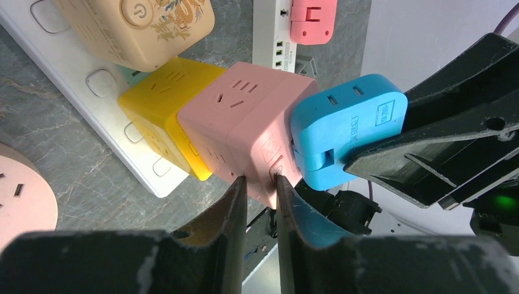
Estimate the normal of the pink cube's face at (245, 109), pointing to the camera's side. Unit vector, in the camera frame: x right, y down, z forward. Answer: x=-0.26, y=-0.62, z=-0.74
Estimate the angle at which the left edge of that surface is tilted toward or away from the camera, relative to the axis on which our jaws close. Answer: away from the camera by 14°
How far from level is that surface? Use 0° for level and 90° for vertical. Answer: 89°
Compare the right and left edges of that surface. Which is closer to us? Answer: the right edge
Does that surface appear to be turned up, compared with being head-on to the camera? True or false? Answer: true
